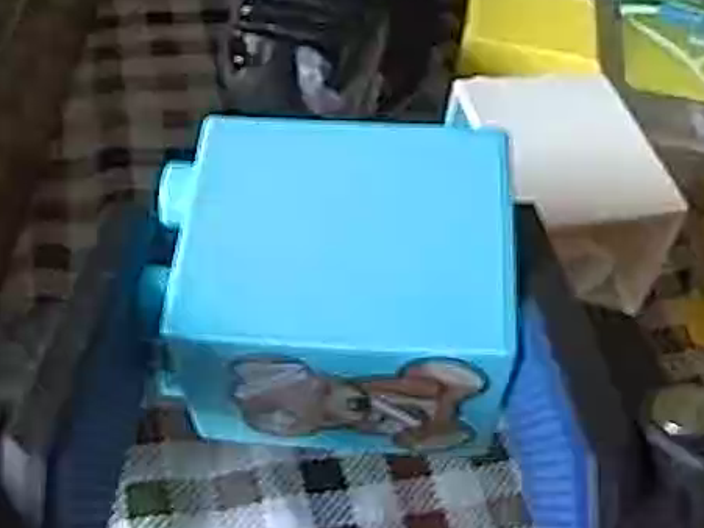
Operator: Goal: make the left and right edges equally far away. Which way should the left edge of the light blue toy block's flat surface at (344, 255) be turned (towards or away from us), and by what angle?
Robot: Turn it 1 deg towards us.
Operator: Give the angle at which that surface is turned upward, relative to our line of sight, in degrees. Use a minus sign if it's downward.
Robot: 31
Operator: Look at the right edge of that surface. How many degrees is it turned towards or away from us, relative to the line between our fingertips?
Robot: 3 deg towards.
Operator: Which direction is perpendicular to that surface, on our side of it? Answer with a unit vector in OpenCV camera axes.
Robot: x=-0.01, y=-0.51, z=-0.86
